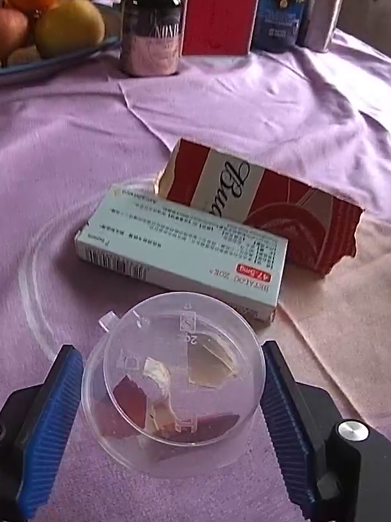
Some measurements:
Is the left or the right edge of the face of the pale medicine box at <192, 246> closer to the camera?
The left edge.
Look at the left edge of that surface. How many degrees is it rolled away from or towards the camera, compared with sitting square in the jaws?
5 degrees towards the camera.
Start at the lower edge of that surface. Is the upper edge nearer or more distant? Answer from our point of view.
More distant.
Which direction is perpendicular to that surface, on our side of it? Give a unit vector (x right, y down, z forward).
x=0.15, y=-0.59, z=-0.80
